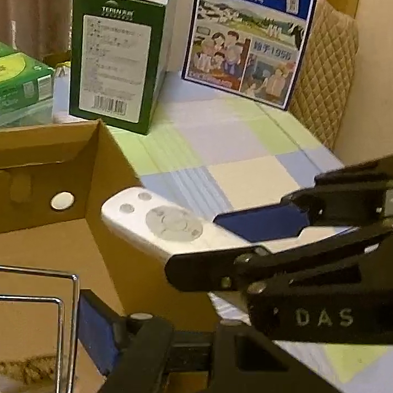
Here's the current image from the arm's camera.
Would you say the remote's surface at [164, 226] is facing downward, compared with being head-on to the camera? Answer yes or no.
No
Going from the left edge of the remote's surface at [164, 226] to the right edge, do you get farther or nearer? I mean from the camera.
Farther
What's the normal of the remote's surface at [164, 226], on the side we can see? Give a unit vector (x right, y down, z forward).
x=0.19, y=-0.81, z=-0.56
